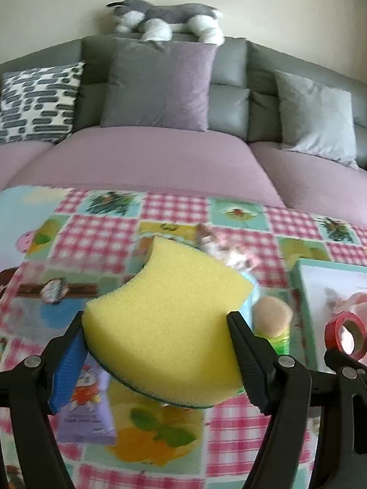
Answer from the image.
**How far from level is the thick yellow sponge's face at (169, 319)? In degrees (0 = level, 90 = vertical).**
11 degrees

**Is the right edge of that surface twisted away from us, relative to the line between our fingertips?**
Yep

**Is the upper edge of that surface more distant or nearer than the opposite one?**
More distant

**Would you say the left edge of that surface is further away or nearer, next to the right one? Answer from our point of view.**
Nearer

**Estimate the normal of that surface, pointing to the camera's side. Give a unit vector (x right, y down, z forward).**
x=0.27, y=-0.74, z=-0.61

